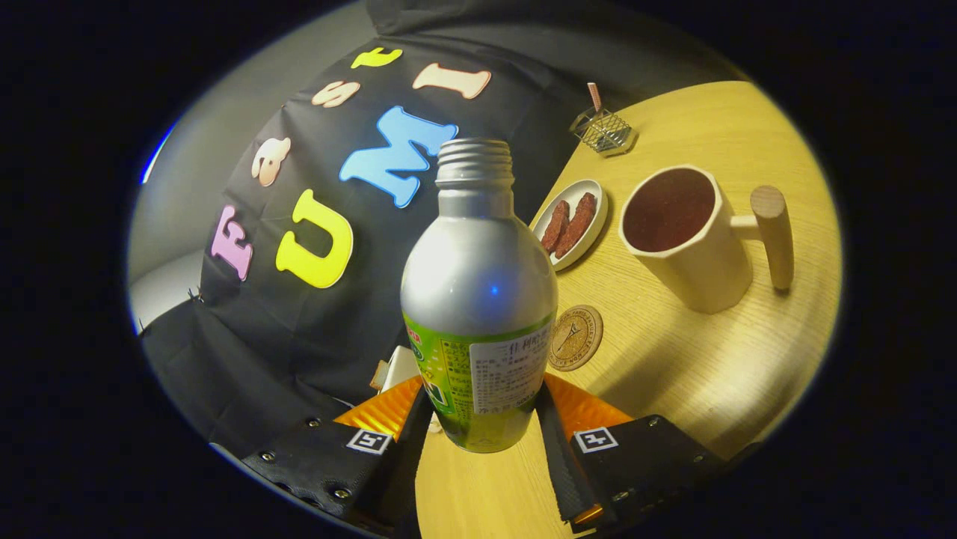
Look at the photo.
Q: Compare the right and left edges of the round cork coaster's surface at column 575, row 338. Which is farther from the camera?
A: The left edge.
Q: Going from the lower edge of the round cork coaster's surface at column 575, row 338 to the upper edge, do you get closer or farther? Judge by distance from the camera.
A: Farther.
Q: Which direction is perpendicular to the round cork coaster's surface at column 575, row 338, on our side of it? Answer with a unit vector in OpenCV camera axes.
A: [-0.83, -0.46, -0.31]
